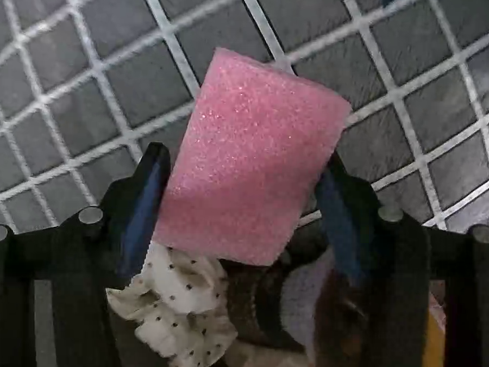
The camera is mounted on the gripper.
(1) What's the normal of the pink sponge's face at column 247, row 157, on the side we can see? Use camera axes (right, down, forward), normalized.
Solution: x=0.06, y=0.38, z=-0.92
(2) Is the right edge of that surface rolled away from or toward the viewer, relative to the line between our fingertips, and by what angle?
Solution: 2 deg away
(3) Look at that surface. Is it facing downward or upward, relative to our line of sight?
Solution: Down
